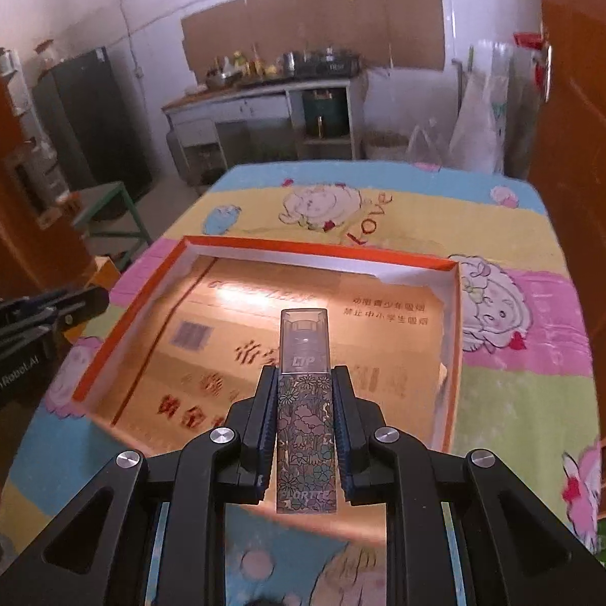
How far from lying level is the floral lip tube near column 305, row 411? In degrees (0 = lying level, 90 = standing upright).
3°
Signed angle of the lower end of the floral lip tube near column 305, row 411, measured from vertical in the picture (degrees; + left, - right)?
-2
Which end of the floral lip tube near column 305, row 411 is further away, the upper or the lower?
Upper
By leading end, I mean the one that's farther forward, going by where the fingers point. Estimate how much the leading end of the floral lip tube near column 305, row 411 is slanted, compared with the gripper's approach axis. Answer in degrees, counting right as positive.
-2
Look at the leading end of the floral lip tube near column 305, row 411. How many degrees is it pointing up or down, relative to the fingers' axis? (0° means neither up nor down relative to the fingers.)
Up by 35°
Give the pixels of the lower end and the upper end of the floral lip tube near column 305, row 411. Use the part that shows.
column 308, row 513 and column 302, row 308
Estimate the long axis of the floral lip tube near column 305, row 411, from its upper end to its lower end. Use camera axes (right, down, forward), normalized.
x=0.02, y=0.79, z=-0.62
